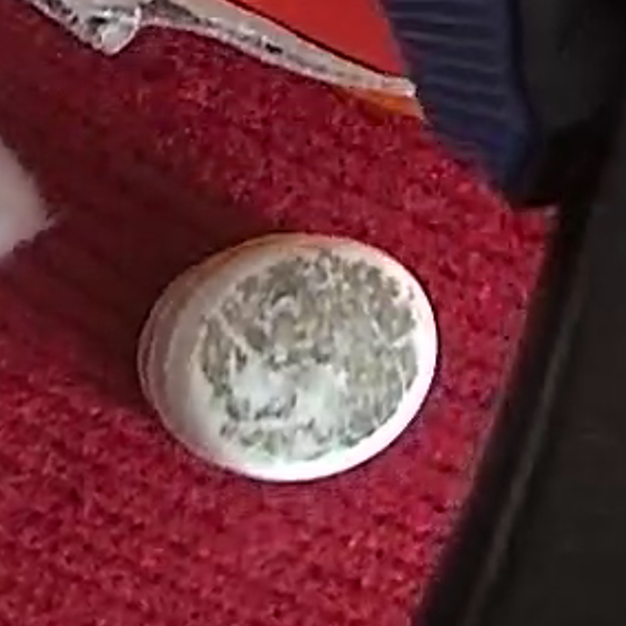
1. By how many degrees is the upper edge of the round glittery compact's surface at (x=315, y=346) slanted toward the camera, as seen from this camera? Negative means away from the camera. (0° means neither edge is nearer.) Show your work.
Normal (right, down, forward): [0.24, 0.01, -0.97]
Result: 2
